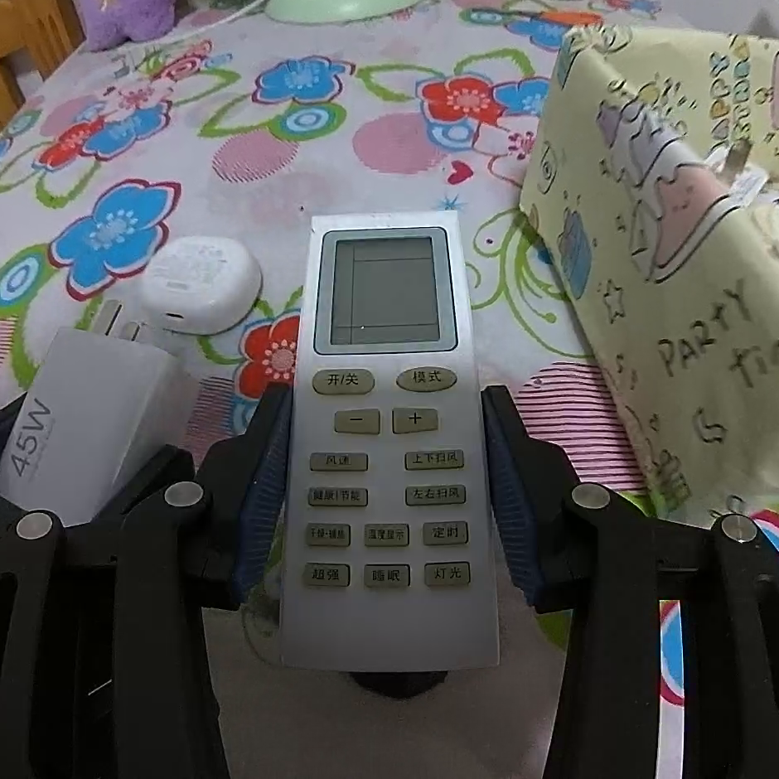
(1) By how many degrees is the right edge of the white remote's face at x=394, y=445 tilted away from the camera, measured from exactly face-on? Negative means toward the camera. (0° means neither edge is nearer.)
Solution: -4
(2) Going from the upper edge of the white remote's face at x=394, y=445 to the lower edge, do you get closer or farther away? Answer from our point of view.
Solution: closer
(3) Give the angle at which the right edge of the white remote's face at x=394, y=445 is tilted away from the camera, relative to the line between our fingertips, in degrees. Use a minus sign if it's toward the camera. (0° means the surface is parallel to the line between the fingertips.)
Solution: -5
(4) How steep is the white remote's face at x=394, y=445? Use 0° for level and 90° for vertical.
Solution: 4°
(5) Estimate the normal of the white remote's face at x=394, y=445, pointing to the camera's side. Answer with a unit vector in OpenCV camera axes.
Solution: x=-0.07, y=-0.42, z=-0.91
